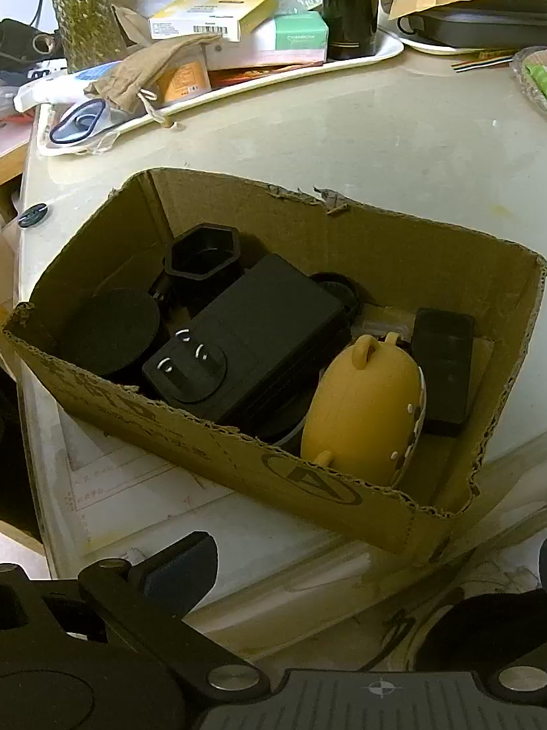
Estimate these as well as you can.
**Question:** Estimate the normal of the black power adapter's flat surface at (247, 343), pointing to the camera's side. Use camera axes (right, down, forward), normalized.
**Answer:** [-0.25, -0.52, -0.82]

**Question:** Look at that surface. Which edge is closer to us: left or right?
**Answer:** right

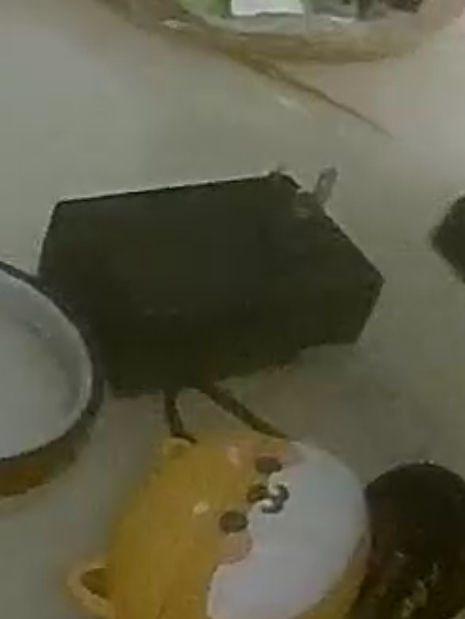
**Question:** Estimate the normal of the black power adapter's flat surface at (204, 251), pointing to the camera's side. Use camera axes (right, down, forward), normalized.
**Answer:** [0.28, -0.71, -0.64]

